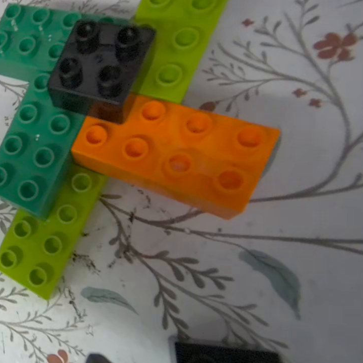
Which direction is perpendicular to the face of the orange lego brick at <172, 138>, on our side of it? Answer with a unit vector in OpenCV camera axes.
(0.12, -0.26, -0.96)

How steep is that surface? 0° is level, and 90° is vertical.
1°

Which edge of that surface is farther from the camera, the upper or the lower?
the upper edge

